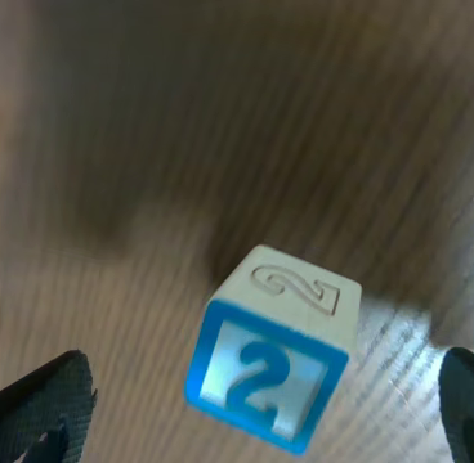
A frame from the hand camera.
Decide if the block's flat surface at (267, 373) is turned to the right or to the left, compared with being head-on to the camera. Left
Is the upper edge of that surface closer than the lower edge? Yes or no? Yes
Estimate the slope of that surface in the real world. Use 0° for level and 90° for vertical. 2°
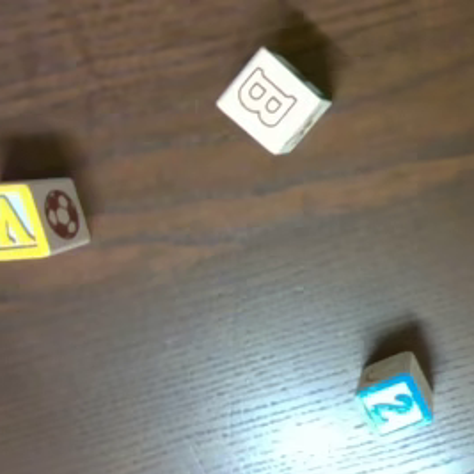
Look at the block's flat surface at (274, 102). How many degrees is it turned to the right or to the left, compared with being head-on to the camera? Left by 15°
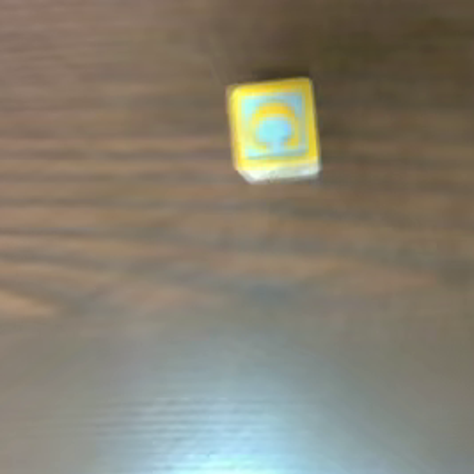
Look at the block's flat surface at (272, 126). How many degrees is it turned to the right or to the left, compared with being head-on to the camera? Left by 7°
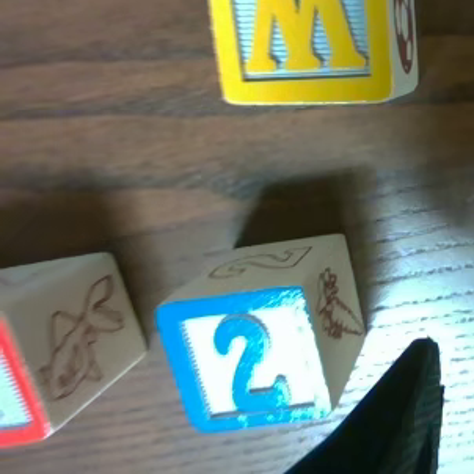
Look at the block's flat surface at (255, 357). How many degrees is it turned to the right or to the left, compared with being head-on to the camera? Left by 24°
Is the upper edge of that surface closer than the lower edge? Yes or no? Yes
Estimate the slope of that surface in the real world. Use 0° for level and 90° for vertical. 2°
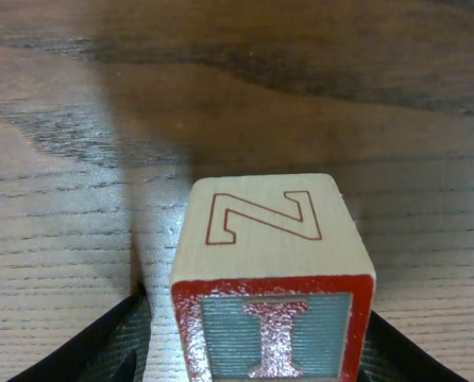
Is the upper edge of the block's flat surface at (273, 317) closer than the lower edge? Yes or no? Yes
